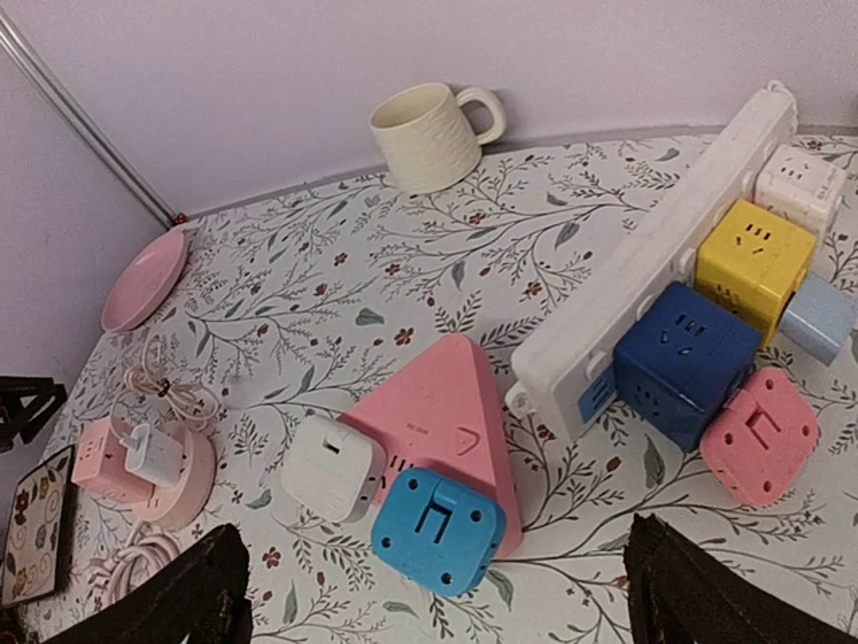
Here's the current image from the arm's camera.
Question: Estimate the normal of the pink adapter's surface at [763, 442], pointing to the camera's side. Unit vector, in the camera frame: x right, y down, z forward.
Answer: [-0.13, -0.32, -0.94]

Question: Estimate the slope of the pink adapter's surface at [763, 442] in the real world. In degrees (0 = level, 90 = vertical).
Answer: 24 degrees

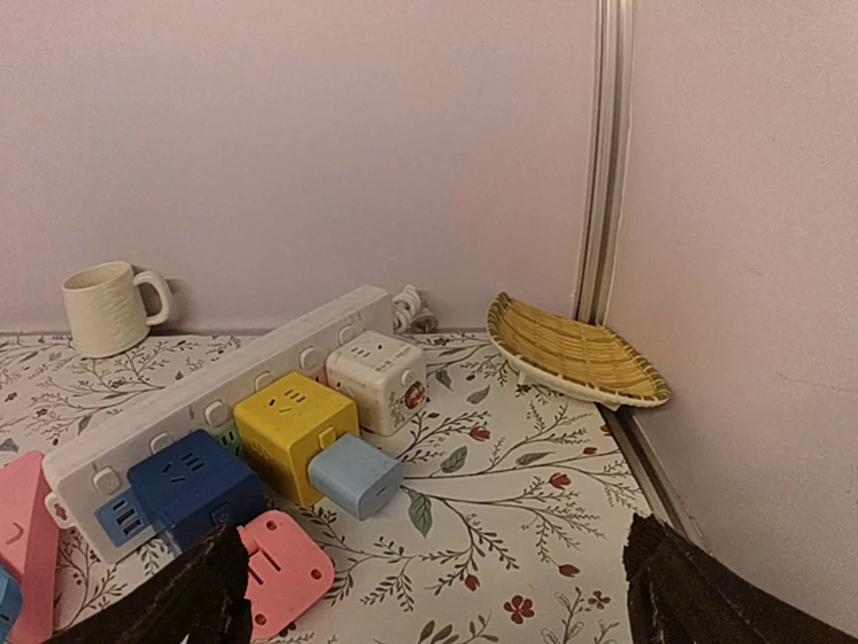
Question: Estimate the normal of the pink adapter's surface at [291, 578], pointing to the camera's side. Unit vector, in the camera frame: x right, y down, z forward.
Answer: [0.34, -0.72, -0.61]

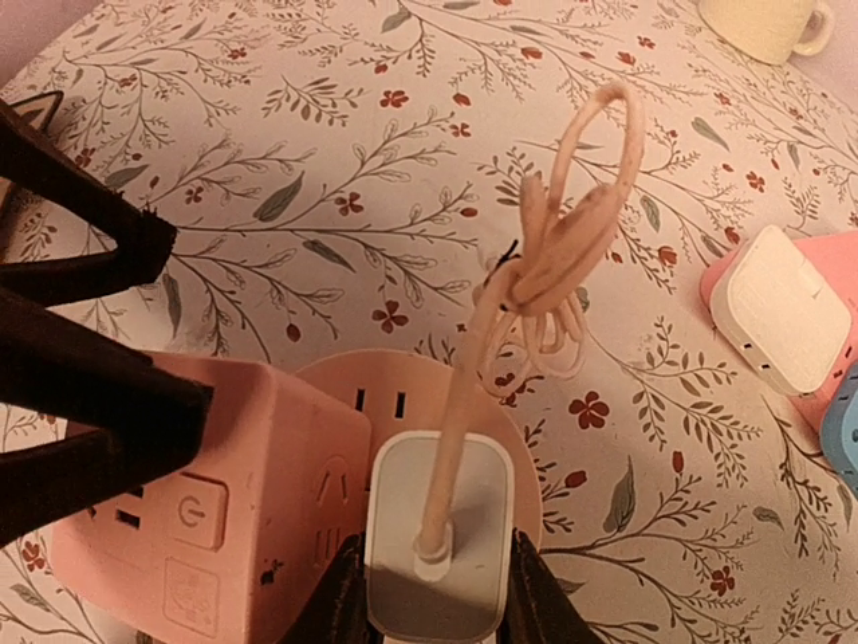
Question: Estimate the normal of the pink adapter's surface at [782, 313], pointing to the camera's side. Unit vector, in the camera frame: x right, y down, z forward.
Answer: [-0.10, -0.21, -0.97]

